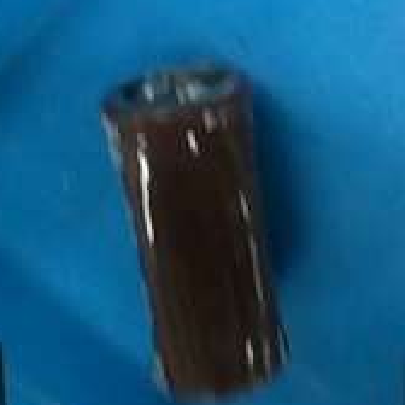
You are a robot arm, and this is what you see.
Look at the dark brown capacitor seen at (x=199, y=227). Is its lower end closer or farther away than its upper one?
farther away
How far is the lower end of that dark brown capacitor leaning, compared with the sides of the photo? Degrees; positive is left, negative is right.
-11
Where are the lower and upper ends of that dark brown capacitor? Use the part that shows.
(x=231, y=393) and (x=169, y=70)
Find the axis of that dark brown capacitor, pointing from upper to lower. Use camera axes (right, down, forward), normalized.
(0.18, 0.93, 0.33)
